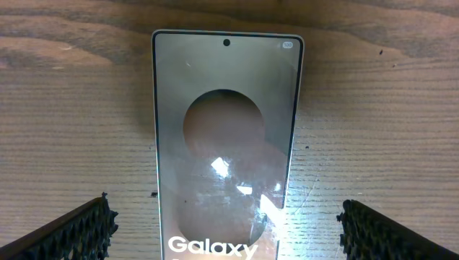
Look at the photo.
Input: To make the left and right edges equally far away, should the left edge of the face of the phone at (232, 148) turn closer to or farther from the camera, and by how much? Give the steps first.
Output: Normal (right, down, forward): (-0.05, 0.27, -0.96)
Result: turn it 3 deg closer to the camera
